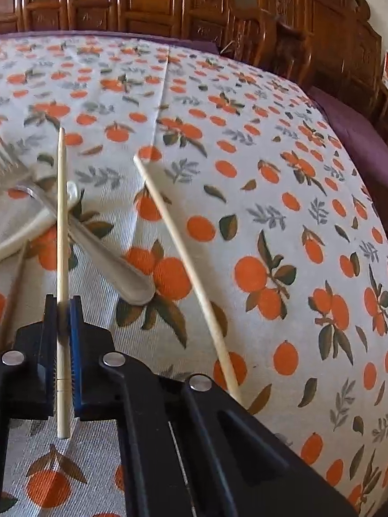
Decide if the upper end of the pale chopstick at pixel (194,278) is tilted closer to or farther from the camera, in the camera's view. farther
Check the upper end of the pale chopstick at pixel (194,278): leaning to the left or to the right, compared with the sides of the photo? left
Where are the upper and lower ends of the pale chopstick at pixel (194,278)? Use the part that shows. (134,156) and (237,404)
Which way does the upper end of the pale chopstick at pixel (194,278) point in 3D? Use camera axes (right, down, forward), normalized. [-0.40, -0.84, 0.37]
